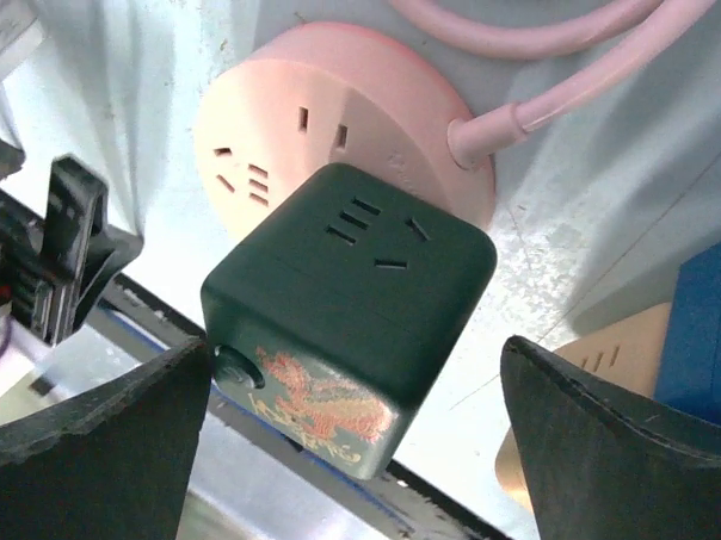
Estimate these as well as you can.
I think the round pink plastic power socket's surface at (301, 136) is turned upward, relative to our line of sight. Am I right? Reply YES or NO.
NO
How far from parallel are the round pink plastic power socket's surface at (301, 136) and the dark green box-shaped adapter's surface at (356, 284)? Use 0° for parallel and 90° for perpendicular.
83 deg
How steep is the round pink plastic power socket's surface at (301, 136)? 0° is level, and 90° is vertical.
2 deg
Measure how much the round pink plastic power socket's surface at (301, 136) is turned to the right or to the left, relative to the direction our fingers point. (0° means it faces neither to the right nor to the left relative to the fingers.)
30 deg to the left
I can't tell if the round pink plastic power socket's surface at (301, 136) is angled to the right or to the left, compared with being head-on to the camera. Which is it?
To the left
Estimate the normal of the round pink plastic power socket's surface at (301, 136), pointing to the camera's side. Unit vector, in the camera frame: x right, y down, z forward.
(-0.50, 0.59, -0.63)
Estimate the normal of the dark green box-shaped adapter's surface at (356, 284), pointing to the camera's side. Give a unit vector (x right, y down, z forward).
(0.09, -0.58, -0.81)
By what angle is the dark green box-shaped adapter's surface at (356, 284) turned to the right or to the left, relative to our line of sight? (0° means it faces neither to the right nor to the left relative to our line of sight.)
6 deg to the right
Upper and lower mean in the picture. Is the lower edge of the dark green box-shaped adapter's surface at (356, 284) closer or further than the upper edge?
Closer
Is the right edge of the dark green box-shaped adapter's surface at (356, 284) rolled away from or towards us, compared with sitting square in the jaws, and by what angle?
6 deg away from us
